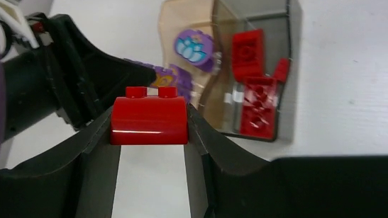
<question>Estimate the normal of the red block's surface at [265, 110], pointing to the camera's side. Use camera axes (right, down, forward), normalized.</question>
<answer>(-0.51, -0.25, -0.82)</answer>
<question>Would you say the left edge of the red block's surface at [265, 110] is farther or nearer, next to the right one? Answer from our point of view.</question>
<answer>Farther.</answer>
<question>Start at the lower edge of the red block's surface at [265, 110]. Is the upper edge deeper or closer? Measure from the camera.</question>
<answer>Deeper.</answer>
